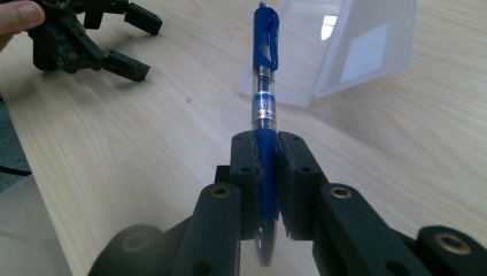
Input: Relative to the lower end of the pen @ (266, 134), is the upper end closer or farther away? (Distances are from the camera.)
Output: farther away
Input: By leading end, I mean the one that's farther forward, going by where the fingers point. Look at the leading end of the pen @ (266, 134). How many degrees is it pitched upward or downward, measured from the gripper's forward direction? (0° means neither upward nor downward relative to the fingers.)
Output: 50° up
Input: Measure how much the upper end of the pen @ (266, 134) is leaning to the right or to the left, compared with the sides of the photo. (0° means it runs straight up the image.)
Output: 1° left
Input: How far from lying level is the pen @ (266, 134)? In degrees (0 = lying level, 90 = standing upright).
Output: 9°
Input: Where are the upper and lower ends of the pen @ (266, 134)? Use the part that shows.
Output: (263, 1) and (267, 266)
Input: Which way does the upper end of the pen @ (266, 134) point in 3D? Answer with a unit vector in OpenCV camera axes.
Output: x=0.02, y=-0.92, z=0.38
